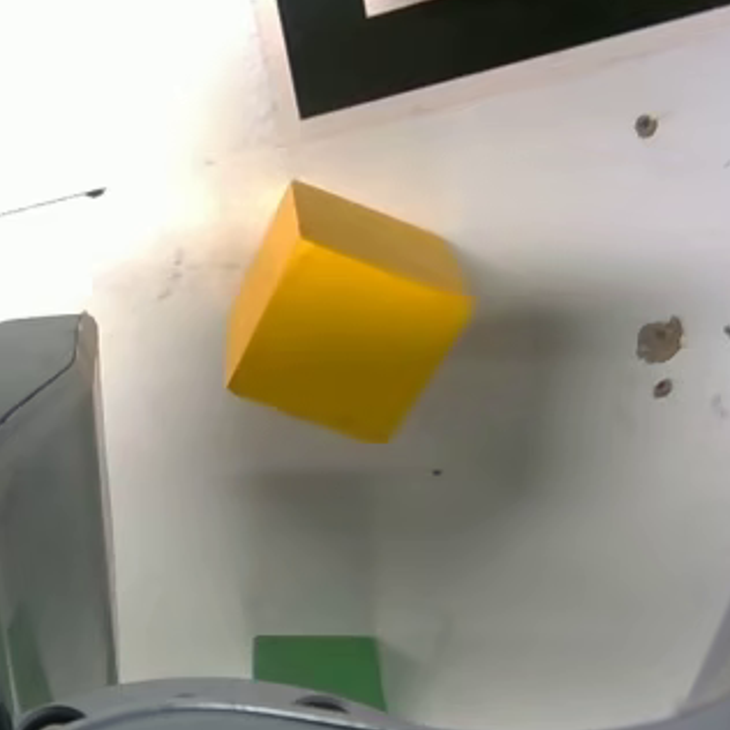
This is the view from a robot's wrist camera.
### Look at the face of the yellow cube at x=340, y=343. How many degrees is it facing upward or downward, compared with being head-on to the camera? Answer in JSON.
{"direction": "down", "degrees": 26}

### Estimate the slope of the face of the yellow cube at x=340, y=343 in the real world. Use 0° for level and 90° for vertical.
2 deg.

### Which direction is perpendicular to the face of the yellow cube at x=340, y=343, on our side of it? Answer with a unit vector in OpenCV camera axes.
(0.10, 0.45, -0.89)

